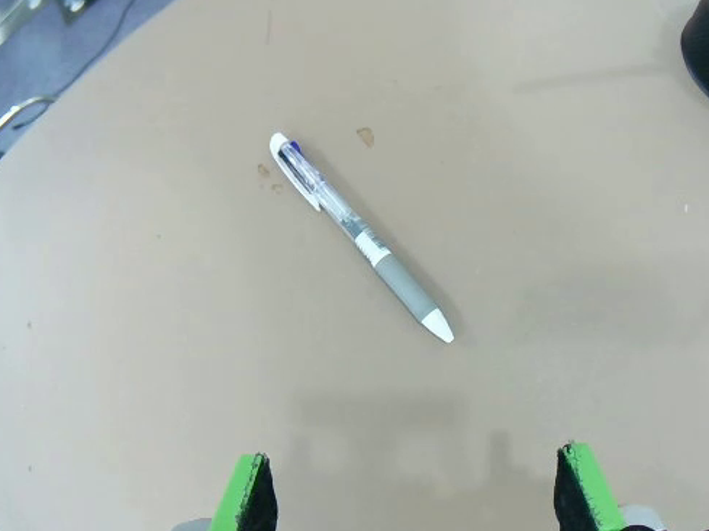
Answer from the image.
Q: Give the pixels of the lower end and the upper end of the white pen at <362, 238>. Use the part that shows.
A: <453, 340> and <270, 137>
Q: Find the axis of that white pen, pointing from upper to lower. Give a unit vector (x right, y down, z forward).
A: [0.62, 0.71, -0.34]
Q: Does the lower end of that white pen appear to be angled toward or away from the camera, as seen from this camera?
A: Toward the camera
